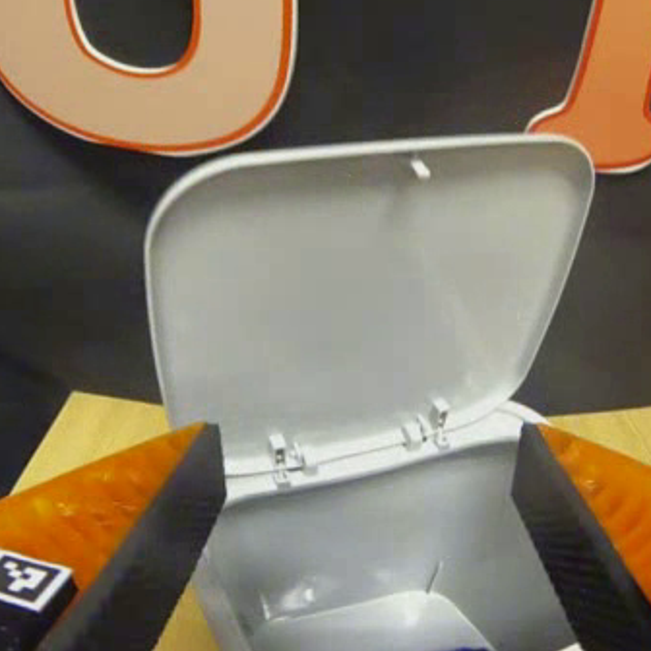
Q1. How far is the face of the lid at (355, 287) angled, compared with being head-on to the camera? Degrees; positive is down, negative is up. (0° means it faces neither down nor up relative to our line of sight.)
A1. 41

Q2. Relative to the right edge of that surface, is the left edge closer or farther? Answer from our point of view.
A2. closer

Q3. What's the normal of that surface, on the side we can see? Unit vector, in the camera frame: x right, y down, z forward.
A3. (0.35, 0.65, -0.67)

